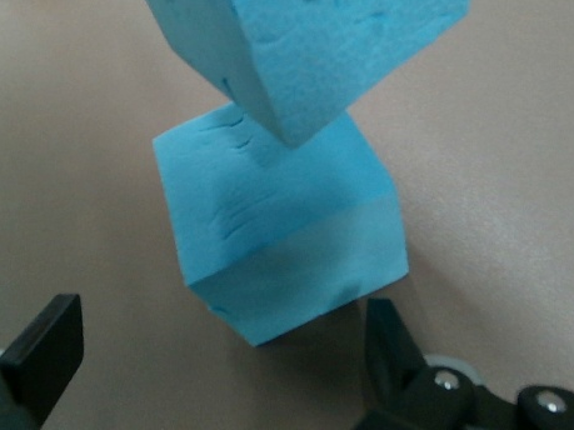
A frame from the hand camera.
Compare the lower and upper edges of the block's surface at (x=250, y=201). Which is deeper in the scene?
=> upper
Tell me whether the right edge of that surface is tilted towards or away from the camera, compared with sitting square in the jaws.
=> towards
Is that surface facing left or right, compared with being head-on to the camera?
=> left
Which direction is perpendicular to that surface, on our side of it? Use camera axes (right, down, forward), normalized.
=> x=-0.21, y=-0.47, z=-0.86
